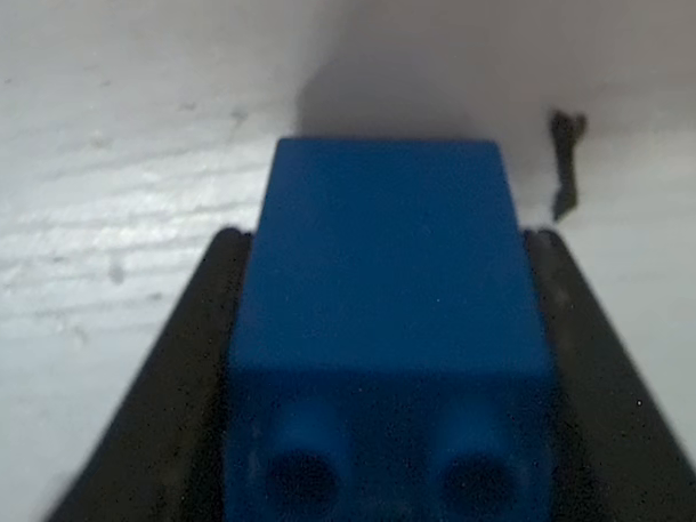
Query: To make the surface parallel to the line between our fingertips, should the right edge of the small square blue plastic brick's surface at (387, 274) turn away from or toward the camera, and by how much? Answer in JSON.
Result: {"turn": "none", "degrees": 0}
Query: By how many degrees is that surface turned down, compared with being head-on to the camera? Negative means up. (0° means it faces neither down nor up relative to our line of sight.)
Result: -53
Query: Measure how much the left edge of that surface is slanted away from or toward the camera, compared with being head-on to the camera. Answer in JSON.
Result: {"direction": "toward", "degrees": 1}
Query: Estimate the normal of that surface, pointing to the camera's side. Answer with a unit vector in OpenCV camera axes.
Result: (0.00, -0.81, -0.59)
